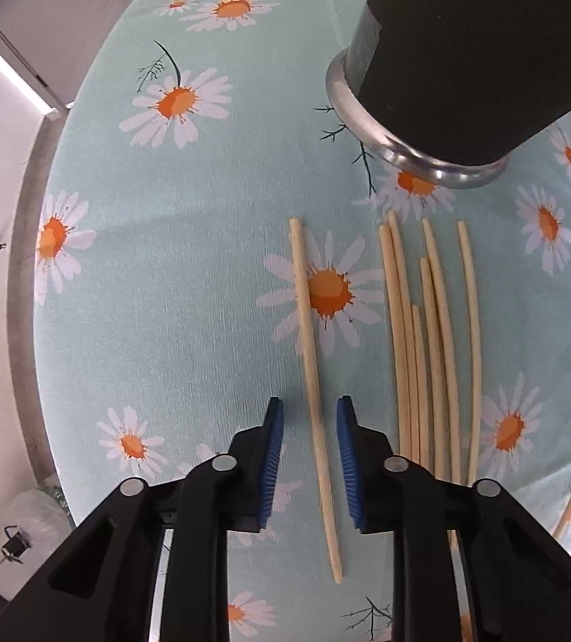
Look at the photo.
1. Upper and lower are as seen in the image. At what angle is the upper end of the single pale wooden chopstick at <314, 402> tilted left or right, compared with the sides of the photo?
7° left
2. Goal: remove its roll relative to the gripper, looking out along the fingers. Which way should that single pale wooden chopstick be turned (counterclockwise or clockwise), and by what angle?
turn it 7° clockwise
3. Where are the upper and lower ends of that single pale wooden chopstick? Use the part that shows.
<294, 217> and <336, 583>
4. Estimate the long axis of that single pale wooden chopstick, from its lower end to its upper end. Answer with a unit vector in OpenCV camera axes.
(-0.11, -0.99, 0.00)
